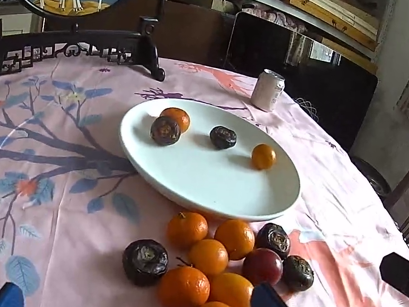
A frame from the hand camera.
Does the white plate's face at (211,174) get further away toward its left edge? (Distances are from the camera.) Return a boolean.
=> False
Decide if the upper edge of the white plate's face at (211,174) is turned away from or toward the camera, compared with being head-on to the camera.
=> Away from the camera.
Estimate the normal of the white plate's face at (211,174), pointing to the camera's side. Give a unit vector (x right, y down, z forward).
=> [0.31, -0.80, -0.52]
